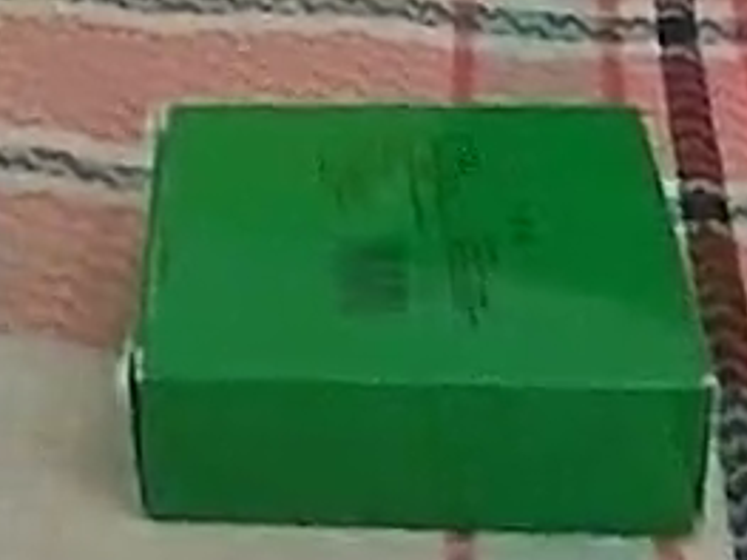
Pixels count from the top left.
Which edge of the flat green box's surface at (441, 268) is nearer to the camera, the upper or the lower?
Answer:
Lower
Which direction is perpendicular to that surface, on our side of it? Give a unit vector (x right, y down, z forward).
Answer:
(0.05, -0.82, -0.57)
